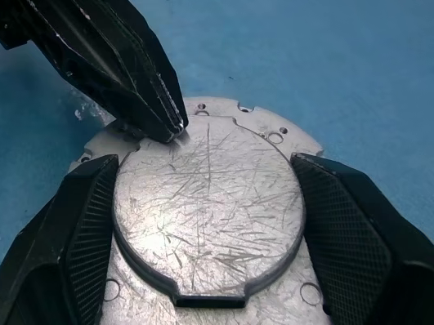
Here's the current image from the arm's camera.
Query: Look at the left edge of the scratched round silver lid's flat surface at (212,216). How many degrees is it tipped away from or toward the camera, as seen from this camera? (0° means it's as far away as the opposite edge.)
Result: toward by 5°
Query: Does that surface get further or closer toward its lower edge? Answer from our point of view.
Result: closer
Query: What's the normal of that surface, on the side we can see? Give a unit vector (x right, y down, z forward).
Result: [0.09, -0.57, -0.82]
